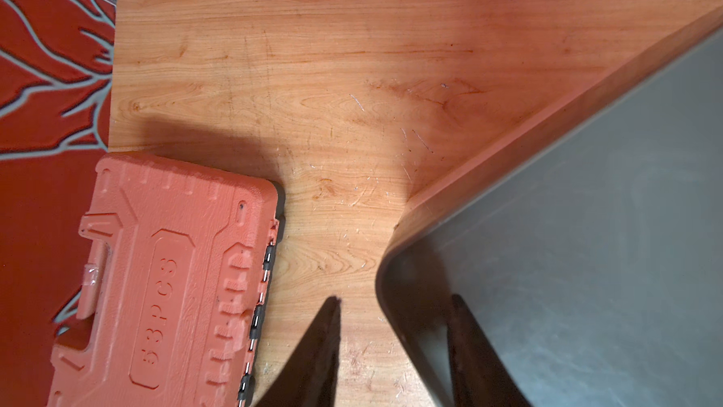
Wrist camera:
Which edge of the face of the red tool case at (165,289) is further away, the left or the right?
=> Left
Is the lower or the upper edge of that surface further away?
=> Lower
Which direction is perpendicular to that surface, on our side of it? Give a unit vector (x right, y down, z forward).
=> [-0.20, 0.11, -0.97]
